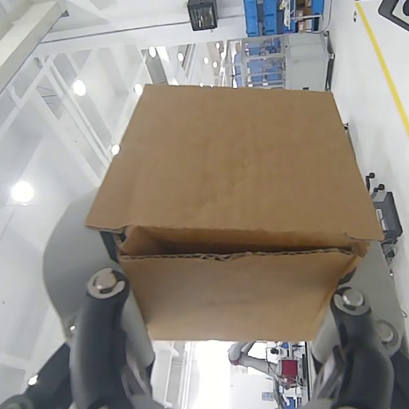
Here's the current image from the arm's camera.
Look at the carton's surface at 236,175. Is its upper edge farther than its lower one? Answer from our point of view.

yes

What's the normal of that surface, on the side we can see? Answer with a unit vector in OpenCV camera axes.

[-0.05, -0.63, -0.78]

